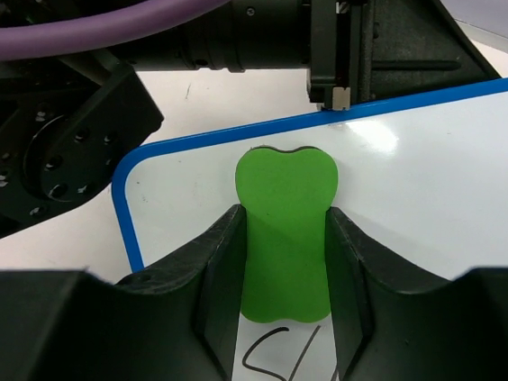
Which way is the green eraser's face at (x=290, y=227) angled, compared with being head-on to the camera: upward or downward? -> down
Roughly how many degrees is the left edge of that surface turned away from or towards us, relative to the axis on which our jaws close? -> towards by 1 deg
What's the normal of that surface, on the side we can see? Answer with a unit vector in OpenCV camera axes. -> (-0.07, 0.11, -0.99)
